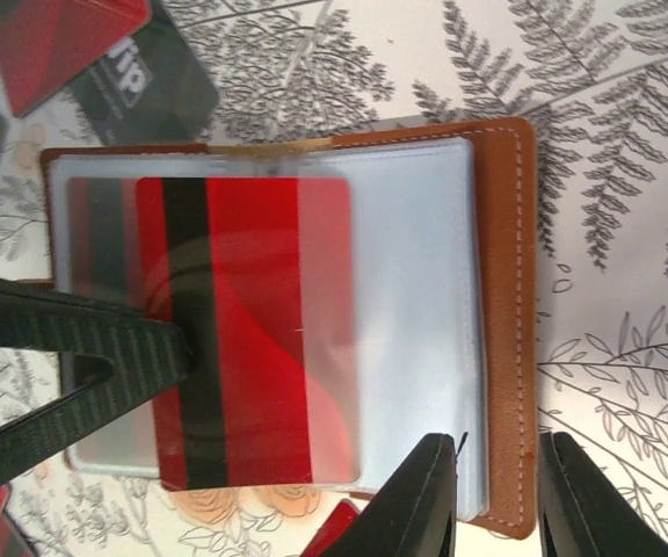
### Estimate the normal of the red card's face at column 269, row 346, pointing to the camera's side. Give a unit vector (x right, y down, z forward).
(-0.25, 0.12, -0.96)

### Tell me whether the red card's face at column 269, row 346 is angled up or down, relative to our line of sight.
down

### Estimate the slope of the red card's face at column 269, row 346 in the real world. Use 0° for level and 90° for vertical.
25°

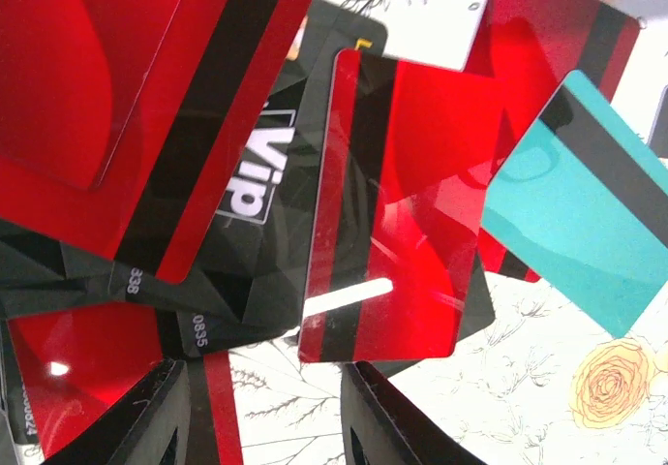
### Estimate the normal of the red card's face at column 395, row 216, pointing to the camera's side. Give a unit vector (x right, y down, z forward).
(0.39, 0.19, -0.90)

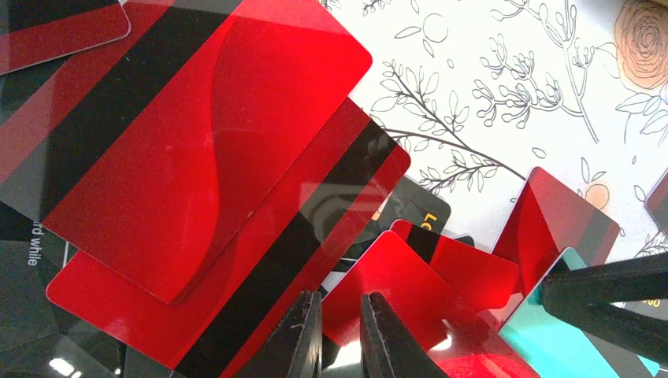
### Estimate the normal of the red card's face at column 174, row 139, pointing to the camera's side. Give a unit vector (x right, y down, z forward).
(0.29, 0.06, -0.95)

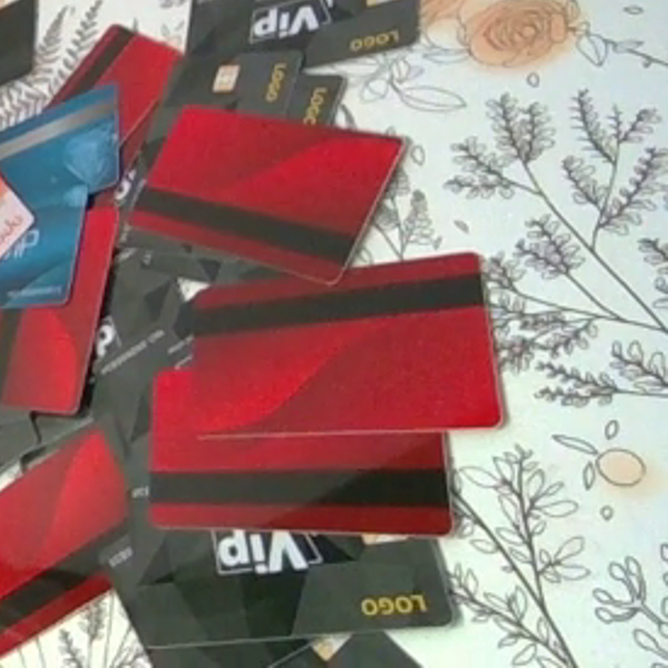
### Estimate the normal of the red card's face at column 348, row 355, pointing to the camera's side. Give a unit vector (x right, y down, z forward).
(-0.42, -0.38, -0.83)

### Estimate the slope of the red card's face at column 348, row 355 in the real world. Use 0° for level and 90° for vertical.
0°

